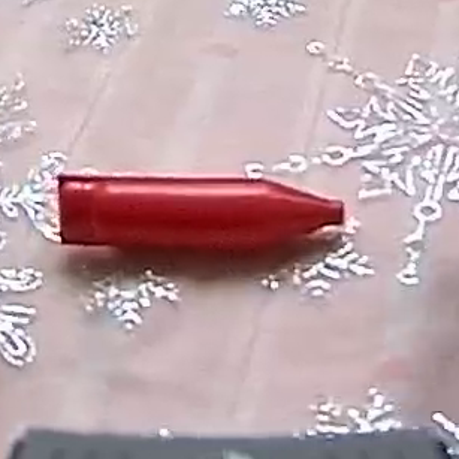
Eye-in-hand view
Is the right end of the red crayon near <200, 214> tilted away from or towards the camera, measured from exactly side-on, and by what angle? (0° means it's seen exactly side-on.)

Towards the camera by 3 degrees

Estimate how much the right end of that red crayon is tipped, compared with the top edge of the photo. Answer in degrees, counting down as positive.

1

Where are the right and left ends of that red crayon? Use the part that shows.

<344, 215> and <56, 209>

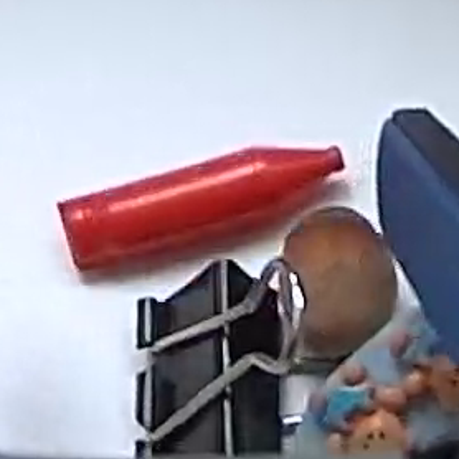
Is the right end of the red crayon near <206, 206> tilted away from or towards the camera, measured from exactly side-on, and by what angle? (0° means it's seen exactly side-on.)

0 degrees

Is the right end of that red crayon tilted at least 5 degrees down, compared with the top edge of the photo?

No

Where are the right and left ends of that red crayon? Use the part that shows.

<345, 160> and <65, 249>

